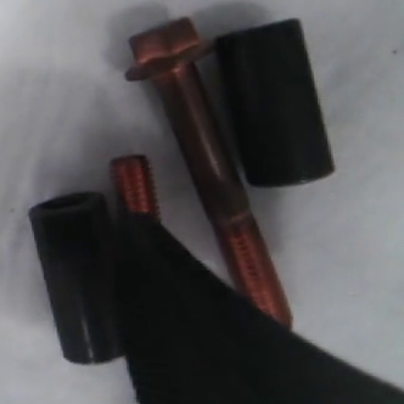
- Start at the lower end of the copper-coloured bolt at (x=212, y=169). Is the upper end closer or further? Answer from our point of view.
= closer
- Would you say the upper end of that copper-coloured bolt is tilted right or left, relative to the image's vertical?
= left
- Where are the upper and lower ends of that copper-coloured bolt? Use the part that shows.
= (x=158, y=27) and (x=274, y=329)
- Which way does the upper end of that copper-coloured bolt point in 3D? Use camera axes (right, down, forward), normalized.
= [-0.31, -0.91, -0.28]
